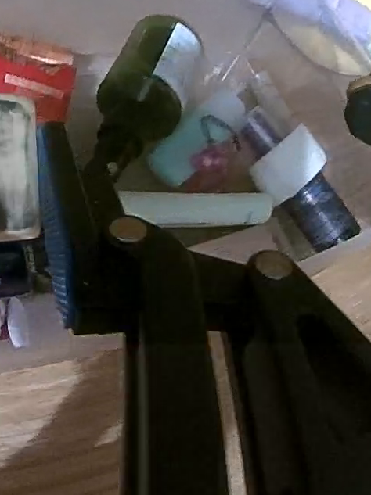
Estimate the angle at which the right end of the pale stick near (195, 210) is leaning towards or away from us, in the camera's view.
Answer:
32 degrees away from us
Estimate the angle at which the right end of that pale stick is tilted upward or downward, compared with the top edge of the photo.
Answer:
2 degrees downward
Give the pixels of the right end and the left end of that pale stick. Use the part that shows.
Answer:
(273, 211) and (116, 205)
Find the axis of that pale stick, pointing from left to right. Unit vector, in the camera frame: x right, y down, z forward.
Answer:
(0.87, 0.04, 0.50)
